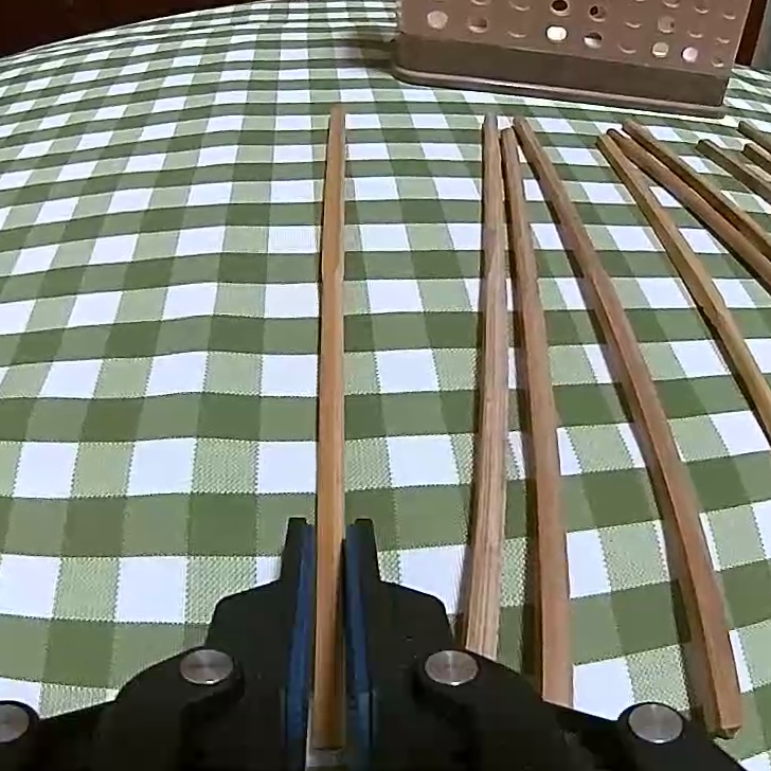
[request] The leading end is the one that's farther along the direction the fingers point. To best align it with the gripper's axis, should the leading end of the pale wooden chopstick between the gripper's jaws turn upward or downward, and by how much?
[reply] Turn it 33° down.
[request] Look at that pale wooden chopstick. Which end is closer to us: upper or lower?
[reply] Lower.
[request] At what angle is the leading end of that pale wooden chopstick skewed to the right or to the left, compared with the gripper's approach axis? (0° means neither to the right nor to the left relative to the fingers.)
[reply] 1° right.
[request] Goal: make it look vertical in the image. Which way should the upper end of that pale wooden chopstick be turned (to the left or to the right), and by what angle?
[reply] Turn it 1° left.
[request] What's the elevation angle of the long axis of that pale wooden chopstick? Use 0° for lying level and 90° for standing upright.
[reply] 0°.
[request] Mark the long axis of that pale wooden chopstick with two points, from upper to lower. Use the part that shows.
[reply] column 333, row 105 and column 327, row 748
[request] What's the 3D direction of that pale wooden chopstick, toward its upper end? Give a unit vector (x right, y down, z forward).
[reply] x=-0.05, y=-0.75, z=0.66
